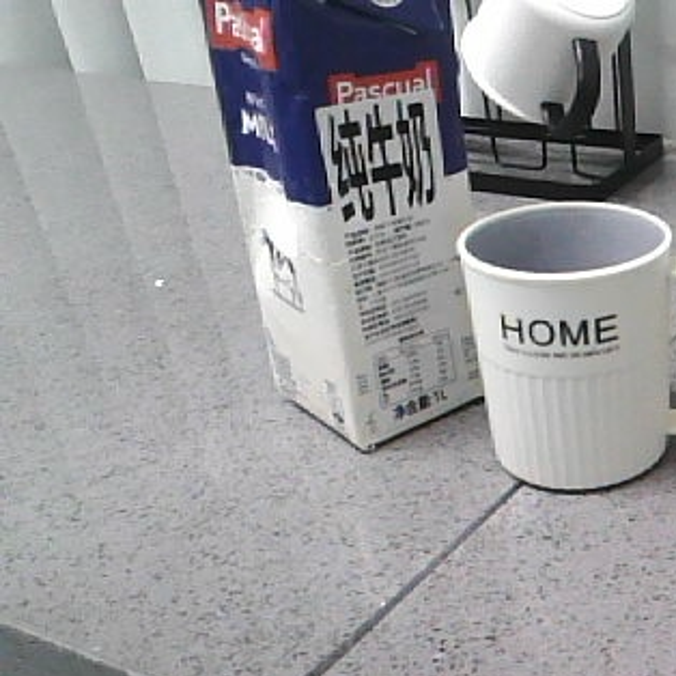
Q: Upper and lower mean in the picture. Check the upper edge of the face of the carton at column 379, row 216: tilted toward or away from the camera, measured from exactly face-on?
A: toward the camera
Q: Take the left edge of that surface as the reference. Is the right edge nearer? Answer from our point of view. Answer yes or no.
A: no
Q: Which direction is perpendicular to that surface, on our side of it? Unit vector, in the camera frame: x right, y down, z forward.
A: [0.49, 0.35, -0.80]
